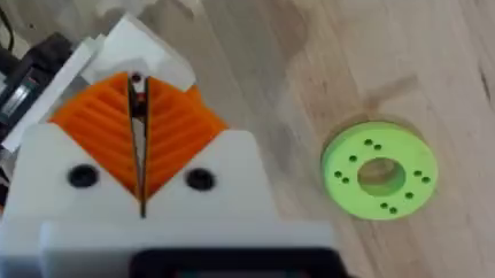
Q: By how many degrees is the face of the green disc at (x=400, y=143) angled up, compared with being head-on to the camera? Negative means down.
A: -26
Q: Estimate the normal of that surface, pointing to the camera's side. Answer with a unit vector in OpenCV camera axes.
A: [0.05, 0.42, -0.91]
